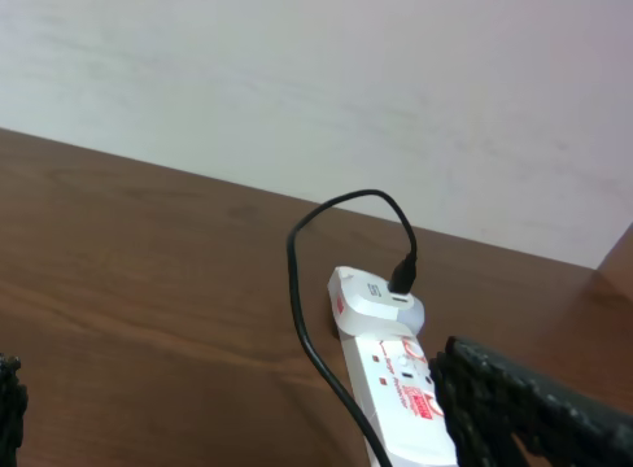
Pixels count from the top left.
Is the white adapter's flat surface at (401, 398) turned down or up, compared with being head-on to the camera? Up
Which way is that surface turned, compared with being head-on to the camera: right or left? Right
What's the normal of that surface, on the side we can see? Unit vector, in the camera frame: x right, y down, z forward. [0.29, -0.85, -0.44]
